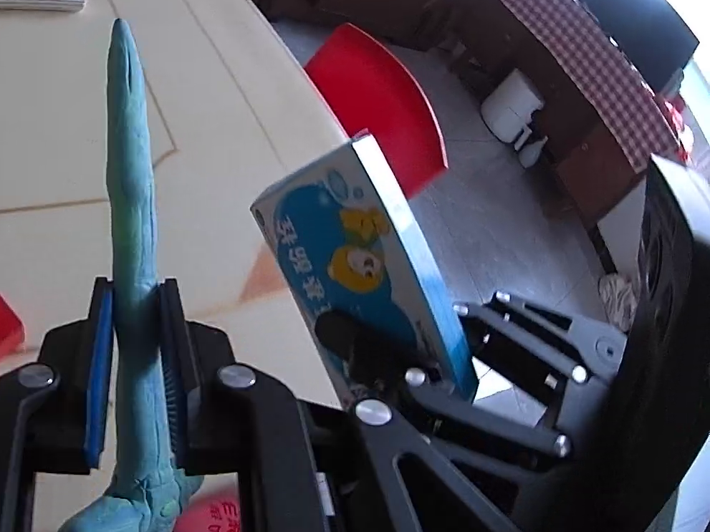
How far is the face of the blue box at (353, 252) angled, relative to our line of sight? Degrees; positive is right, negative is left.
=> -28
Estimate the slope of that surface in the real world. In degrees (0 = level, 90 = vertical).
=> 82°
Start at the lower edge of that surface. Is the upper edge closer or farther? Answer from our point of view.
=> closer
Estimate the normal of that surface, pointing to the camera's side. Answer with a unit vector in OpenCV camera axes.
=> [-0.44, 0.35, -0.83]
